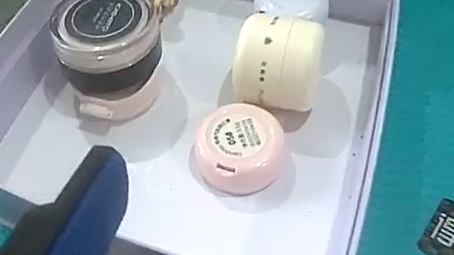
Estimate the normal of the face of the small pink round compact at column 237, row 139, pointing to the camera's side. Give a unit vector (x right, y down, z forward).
(-0.04, -0.57, -0.82)
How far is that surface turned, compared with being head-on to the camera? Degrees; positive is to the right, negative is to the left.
-2
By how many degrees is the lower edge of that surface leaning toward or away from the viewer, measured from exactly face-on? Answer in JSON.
{"direction": "toward", "degrees": 34}
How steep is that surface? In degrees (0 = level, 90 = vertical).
2 degrees.
